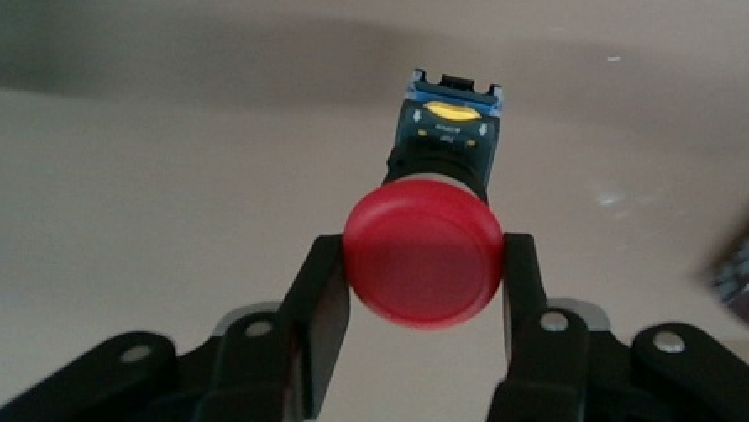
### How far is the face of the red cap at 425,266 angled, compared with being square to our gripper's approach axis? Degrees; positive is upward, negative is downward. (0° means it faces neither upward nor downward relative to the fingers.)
-9

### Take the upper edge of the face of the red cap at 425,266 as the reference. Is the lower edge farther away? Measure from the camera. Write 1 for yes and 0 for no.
1

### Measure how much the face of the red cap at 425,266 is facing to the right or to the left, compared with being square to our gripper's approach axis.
3° left

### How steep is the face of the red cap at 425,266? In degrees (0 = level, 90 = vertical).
6°

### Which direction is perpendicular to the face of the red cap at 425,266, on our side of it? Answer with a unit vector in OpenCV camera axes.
(-0.18, 0.49, -0.85)

